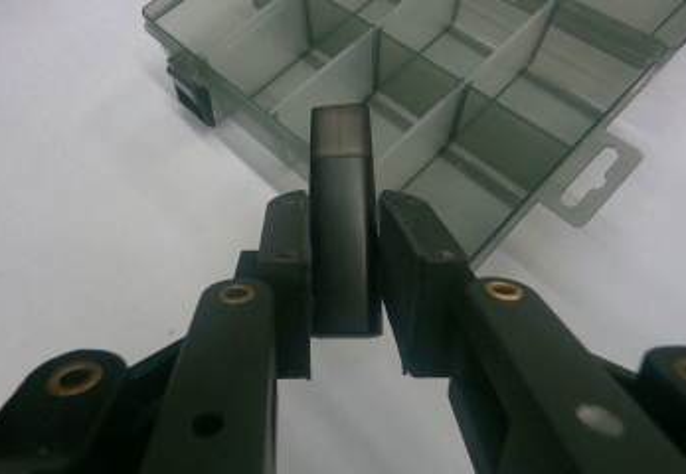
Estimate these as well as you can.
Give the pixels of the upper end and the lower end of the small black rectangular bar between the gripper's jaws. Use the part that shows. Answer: <339, 106> and <348, 336>
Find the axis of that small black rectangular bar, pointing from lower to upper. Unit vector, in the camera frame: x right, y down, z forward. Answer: [-0.04, -0.96, 0.29]
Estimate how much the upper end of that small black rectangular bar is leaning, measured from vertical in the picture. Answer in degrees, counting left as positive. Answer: 2
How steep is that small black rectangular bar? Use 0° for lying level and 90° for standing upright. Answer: 6 degrees
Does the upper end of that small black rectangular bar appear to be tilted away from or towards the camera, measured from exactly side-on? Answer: away from the camera
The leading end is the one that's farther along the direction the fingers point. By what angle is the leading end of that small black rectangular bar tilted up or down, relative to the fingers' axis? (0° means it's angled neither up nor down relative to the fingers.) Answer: 55 degrees up
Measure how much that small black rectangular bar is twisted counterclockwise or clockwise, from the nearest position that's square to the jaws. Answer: 1 degree counterclockwise
